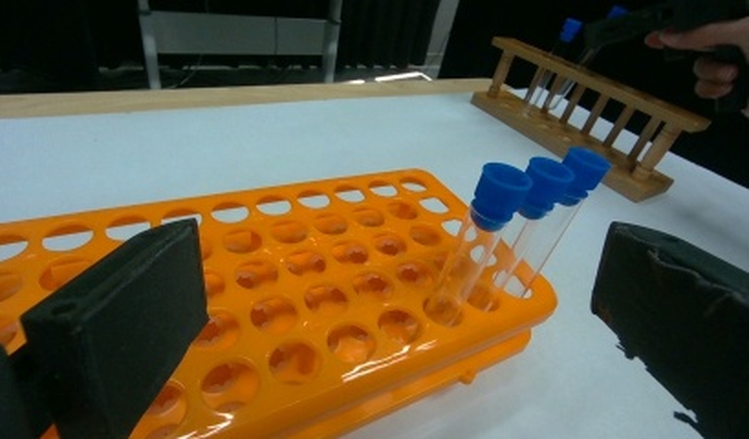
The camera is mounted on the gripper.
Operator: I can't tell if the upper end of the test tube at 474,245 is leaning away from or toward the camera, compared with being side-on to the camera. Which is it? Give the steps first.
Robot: Ends: upper 512,167; lower 436,321
Axis, lower to upper (right, down, forward): x=0.19, y=-0.75, z=-0.63
Result: toward
